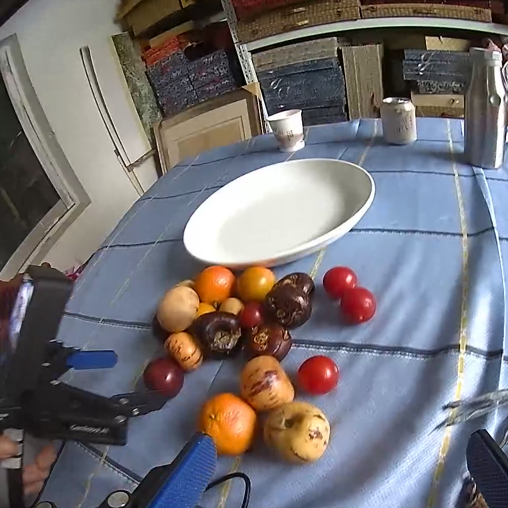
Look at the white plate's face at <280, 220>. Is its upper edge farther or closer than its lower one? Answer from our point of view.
Farther.
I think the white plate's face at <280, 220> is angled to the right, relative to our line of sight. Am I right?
No.
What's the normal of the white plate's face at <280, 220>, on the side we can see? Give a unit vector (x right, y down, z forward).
[-0.34, -0.75, -0.56]
